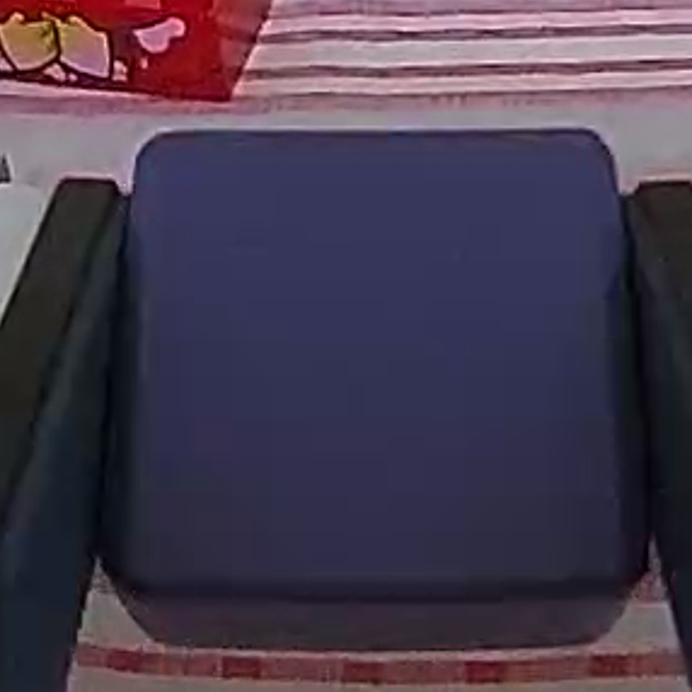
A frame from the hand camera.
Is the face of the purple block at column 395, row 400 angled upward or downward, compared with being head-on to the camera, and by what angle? up by 19°
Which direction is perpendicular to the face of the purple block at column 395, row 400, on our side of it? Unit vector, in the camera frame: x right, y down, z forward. [-0.01, -0.36, -0.93]
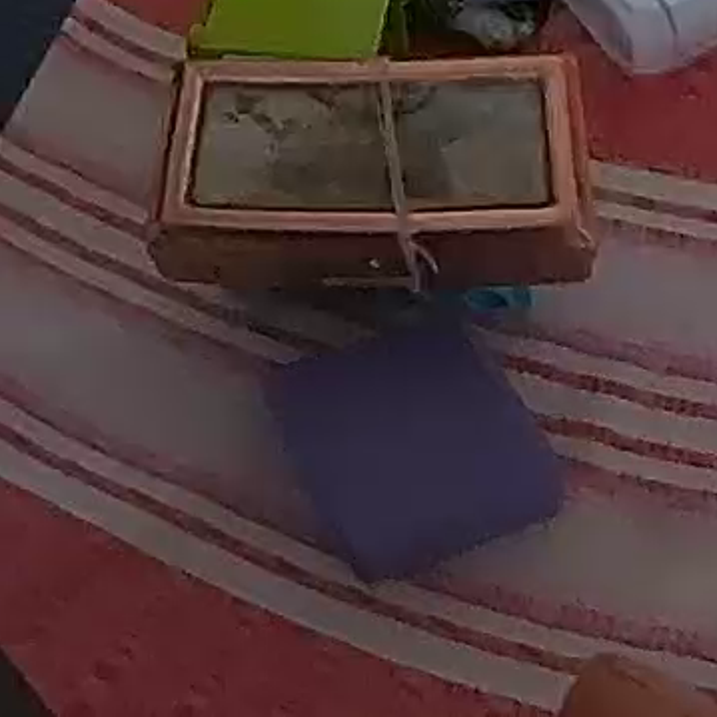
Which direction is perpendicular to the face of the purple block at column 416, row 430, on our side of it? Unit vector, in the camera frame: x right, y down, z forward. [-0.19, -0.46, -0.87]
